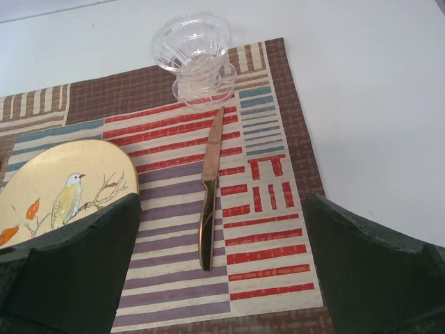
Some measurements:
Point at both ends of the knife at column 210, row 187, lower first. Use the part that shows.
column 203, row 270 and column 217, row 106

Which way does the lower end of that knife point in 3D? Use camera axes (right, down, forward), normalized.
[-0.06, 0.90, -0.43]

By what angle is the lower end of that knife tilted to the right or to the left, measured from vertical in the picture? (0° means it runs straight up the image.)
left by 5°

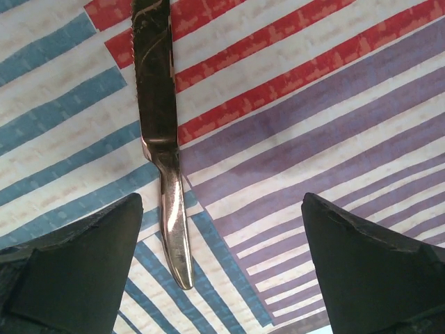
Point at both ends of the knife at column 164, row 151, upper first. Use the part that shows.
column 143, row 0 and column 184, row 290

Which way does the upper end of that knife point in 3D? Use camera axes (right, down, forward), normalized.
[-0.04, -0.91, -0.42]

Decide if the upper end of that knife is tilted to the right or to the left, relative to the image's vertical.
left

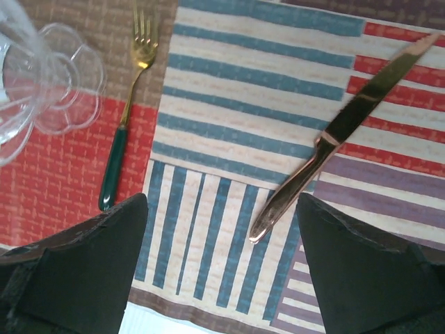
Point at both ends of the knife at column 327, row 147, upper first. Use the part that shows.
column 429, row 28 and column 247, row 238

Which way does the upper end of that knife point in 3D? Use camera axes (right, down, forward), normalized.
[0.60, -0.77, -0.23]

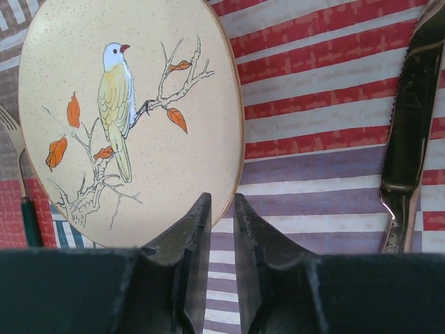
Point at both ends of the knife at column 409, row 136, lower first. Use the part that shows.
column 392, row 255 and column 429, row 1

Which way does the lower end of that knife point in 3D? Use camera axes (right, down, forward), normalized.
[0.00, 0.98, 0.21]

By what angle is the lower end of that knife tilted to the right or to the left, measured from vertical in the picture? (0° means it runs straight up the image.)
left by 8°

